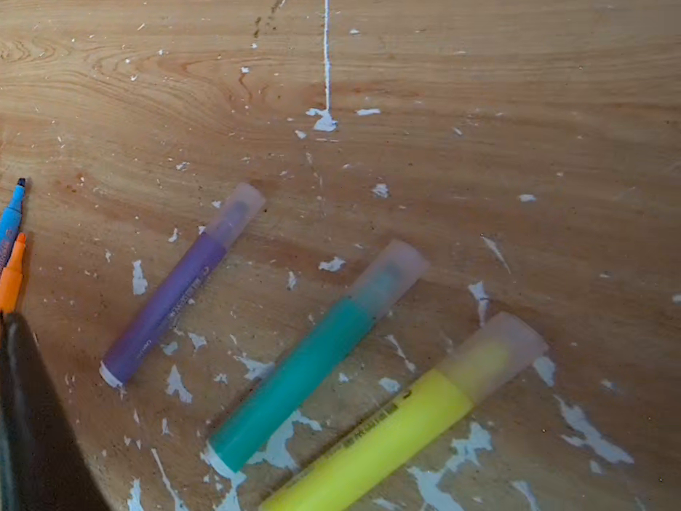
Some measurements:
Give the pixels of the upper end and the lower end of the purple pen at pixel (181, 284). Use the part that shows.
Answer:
(257, 190) and (104, 379)
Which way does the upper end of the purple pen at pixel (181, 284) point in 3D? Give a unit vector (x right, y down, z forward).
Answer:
(0.60, -0.78, 0.18)
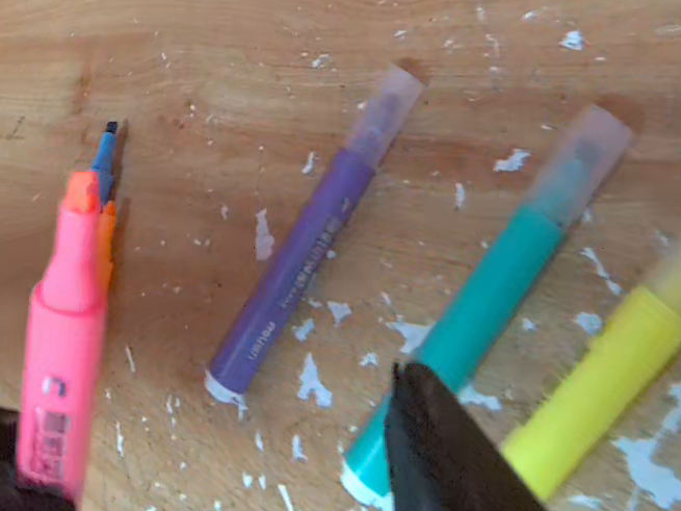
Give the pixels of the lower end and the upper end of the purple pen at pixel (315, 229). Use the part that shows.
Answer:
(214, 397) and (409, 73)
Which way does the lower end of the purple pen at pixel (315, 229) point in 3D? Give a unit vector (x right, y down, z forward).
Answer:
(-0.56, 0.82, 0.09)
